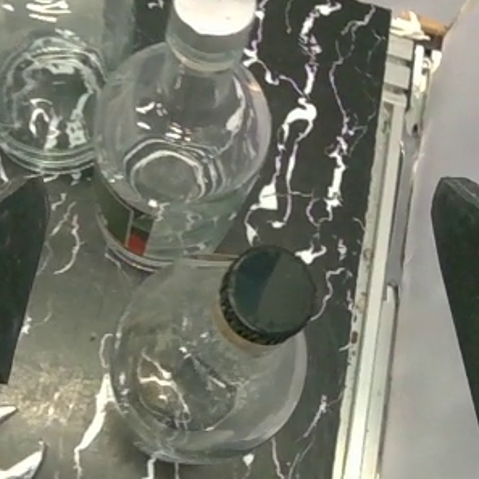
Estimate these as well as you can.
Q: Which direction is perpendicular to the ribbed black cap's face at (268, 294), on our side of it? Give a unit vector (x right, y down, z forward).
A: (0.23, -0.31, -0.92)
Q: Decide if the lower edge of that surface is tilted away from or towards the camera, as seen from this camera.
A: Towards
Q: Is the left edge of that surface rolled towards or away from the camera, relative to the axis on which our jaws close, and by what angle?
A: 13° towards
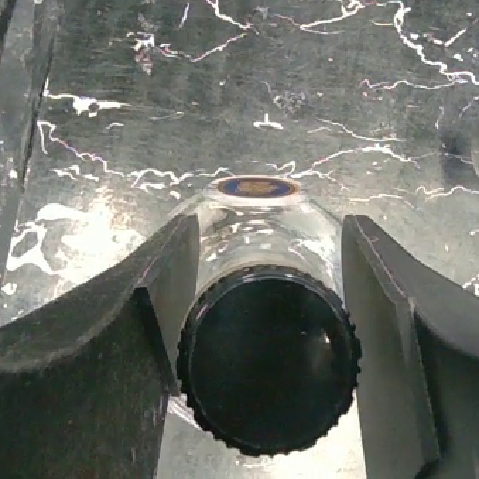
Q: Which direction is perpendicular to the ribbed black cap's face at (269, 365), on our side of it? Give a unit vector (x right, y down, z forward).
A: (-0.01, 0.00, -1.00)
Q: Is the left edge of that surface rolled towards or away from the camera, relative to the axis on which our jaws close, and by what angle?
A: 2° towards
